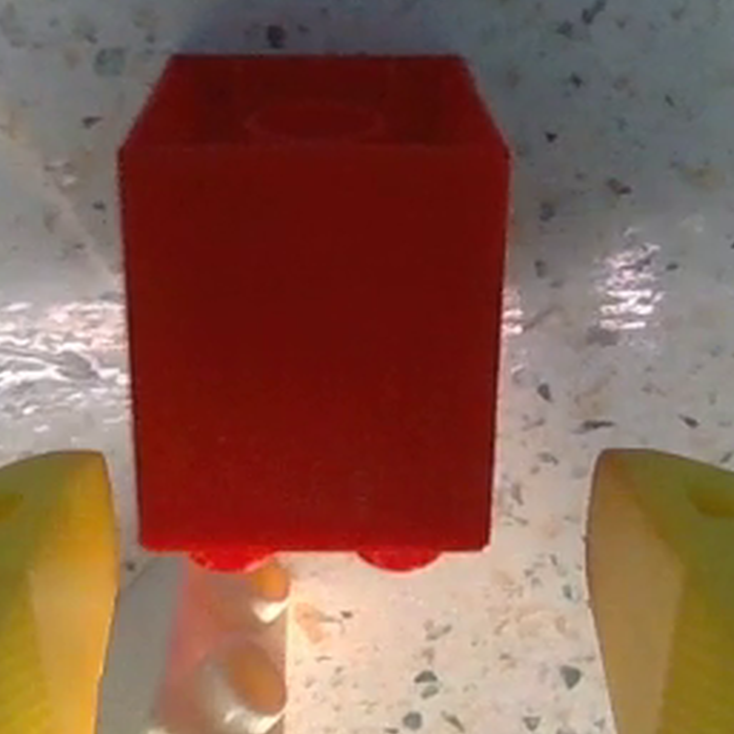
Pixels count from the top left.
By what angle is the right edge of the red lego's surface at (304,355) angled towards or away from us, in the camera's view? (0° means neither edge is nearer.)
0 degrees
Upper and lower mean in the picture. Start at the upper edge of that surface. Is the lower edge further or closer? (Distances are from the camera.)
Further
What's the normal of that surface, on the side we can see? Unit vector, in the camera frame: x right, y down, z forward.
[0.05, 0.47, -0.88]
